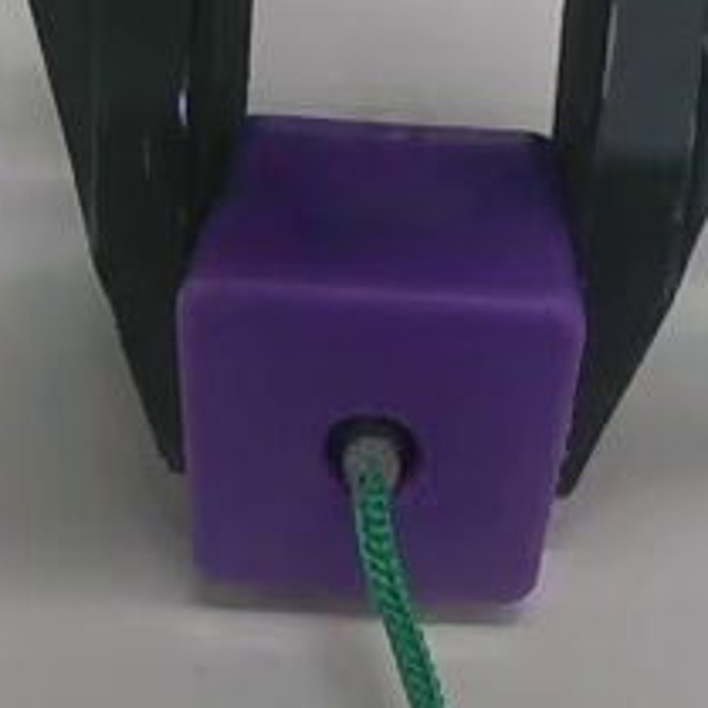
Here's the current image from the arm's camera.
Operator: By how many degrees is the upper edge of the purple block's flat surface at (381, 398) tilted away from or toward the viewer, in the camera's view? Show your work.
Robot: Normal (right, down, forward): x=-0.04, y=0.49, z=-0.87
Result: Toward by 31°
